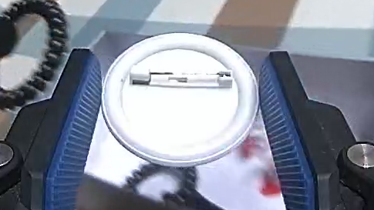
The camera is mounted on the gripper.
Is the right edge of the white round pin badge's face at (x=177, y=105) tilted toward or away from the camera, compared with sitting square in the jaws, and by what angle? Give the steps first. Normal (right, down, forward): (0.00, -0.43, -0.90)
Line between the fingertips: (1.00, 0.00, 0.01)
Result: 0°.
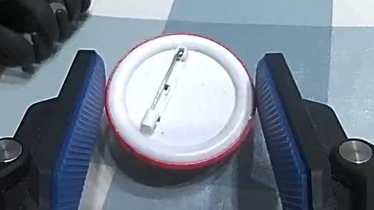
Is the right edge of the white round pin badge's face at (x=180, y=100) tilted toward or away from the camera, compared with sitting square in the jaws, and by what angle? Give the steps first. Normal (right, down, forward): (-0.05, -0.34, -0.94)
Line between the fingertips: (1.00, 0.00, 0.01)
Result: 4° toward.
